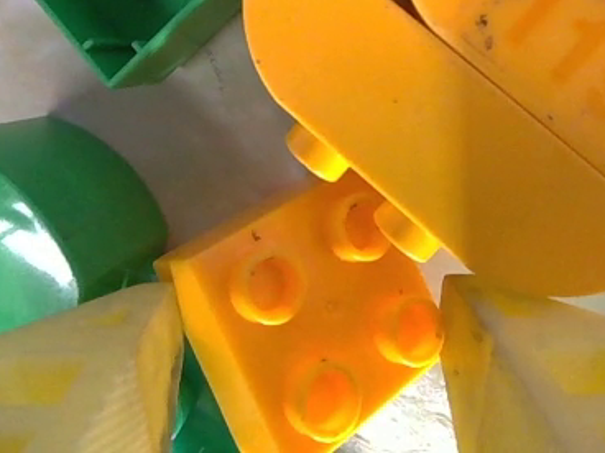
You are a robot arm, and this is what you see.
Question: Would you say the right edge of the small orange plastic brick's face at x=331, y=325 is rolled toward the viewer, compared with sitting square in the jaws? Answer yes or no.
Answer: No.

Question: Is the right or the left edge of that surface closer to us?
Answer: The left edge.

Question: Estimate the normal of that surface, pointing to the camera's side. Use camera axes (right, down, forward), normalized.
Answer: (0.34, -0.08, -0.94)

